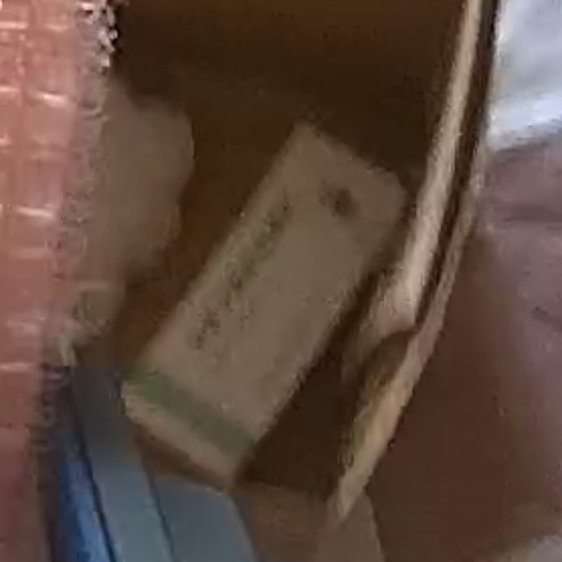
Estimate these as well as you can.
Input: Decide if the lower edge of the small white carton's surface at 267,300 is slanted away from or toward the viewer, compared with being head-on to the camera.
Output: Toward the viewer.
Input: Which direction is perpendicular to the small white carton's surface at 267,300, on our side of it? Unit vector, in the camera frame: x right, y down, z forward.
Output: [-0.02, -0.31, -0.95]
